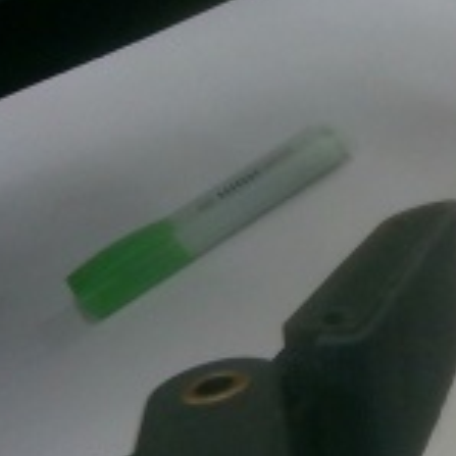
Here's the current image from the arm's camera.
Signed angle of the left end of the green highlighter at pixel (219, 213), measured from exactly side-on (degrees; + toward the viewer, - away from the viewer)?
3
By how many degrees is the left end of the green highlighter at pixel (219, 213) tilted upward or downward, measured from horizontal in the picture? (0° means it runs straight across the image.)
Downward by 33 degrees
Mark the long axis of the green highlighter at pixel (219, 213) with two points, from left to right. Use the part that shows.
(77, 306) and (338, 135)
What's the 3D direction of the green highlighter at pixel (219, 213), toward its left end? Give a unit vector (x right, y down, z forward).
[-0.80, 0.60, -0.05]
